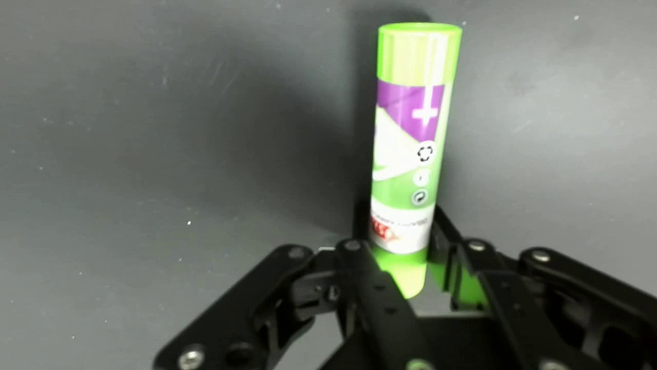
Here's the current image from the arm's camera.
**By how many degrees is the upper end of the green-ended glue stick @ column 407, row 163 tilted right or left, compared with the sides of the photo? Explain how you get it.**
Ends: upper column 420, row 22; lower column 395, row 296
Result: right by 5°

